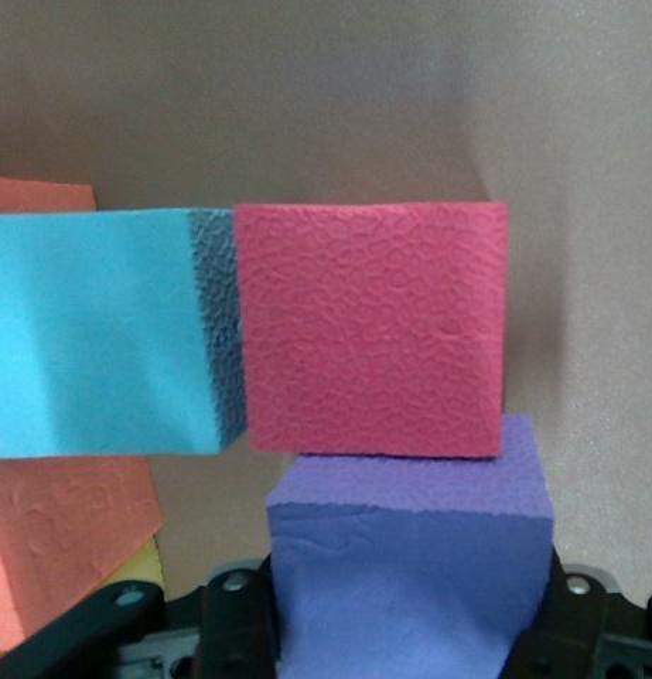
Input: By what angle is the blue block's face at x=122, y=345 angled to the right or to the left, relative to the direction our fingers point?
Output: to the left by 1°
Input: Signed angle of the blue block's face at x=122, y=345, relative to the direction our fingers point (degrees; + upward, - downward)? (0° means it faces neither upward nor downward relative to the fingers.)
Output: -7
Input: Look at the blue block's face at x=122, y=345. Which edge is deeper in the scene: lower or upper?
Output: the lower edge
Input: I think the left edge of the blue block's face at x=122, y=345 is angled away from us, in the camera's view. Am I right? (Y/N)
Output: Y
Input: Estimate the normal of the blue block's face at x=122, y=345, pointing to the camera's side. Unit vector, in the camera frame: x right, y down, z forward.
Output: [-0.25, 0.20, -0.95]
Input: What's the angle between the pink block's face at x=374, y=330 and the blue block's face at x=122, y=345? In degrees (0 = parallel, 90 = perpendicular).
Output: 3°
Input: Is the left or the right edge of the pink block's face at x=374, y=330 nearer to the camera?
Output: the right edge
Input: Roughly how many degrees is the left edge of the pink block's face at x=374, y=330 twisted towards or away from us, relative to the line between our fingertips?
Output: away from us by 4°
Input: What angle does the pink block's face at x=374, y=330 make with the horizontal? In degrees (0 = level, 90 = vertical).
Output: 2°
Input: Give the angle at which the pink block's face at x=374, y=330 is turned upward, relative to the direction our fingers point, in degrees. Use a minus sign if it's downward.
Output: -7
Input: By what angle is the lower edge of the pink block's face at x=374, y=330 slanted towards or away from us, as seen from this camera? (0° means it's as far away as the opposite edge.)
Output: away from us by 10°
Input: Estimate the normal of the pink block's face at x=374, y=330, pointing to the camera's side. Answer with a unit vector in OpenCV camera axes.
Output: [-0.30, 0.19, -0.94]
